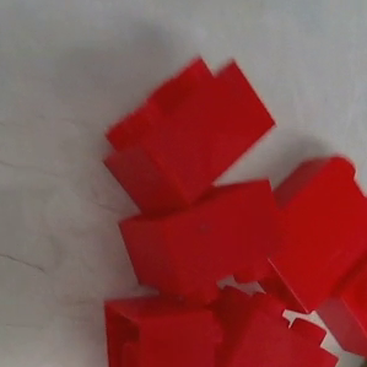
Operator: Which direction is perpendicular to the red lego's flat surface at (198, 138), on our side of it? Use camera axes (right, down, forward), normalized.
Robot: [0.38, -0.12, -0.92]
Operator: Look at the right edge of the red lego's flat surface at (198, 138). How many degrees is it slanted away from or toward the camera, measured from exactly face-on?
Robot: away by 24°
